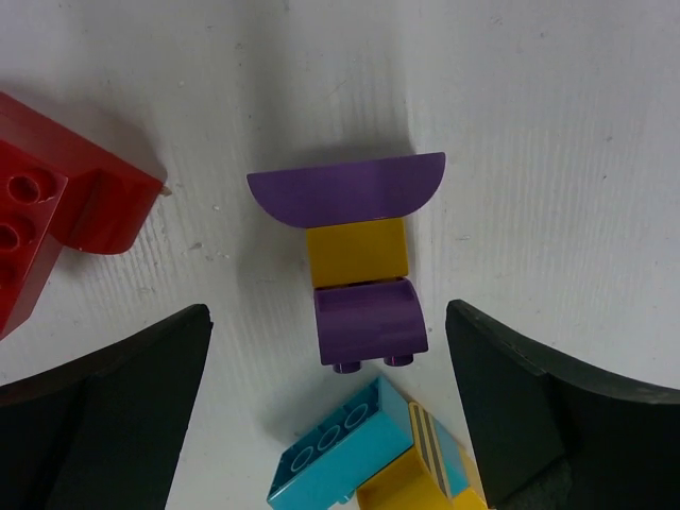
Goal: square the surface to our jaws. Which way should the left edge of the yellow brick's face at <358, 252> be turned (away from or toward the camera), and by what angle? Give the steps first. Normal (right, down, forward): x=0.06, y=0.10, z=-0.99
Line between the fingertips: x=1.00, y=-0.01, z=-0.01
Result: Turn it away from the camera by 4°.
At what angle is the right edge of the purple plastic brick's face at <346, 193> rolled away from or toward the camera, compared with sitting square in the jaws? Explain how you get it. Normal (right, down, forward): x=0.04, y=0.02, z=-1.00
Line between the fingertips: x=1.00, y=-0.01, z=-0.01
Result: Away by 3°.
